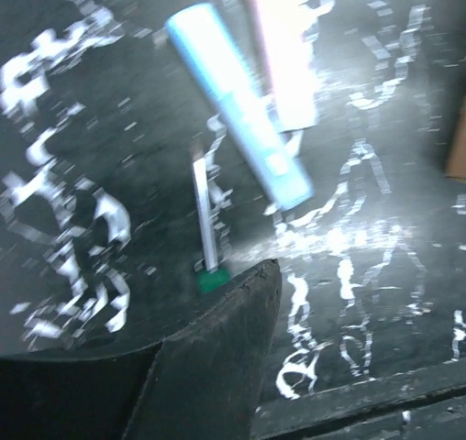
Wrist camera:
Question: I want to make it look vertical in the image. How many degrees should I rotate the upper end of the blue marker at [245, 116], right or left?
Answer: Turn it right by 30 degrees.

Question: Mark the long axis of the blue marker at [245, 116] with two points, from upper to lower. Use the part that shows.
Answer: [184, 10] and [297, 205]

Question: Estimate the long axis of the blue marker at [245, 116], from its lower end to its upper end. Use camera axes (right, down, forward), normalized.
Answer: x=-0.52, y=-0.83, z=-0.20

